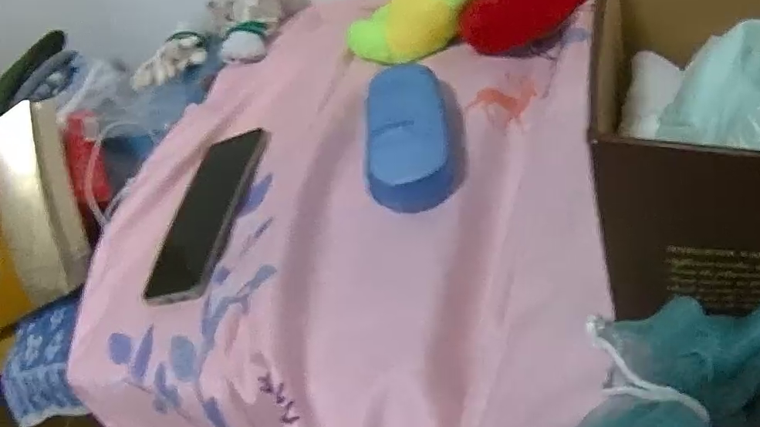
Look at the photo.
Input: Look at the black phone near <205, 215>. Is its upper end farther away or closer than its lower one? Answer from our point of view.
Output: farther away
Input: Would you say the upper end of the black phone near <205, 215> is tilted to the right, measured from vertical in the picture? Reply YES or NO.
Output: YES
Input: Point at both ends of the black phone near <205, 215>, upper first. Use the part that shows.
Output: <254, 123> and <165, 312>
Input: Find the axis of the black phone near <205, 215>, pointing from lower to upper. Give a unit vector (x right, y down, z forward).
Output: (0.25, -0.77, 0.58)
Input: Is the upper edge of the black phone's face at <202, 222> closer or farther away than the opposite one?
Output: farther away
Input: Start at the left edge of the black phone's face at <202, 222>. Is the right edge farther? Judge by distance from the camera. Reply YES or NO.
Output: NO
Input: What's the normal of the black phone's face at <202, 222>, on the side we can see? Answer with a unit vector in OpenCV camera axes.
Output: (-0.39, -0.63, -0.67)
